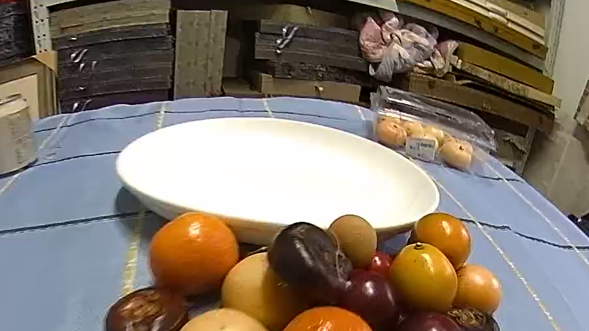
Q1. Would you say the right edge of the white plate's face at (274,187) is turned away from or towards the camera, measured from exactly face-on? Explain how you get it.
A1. Normal (right, down, forward): (0.12, -0.93, -0.34)
Result: away

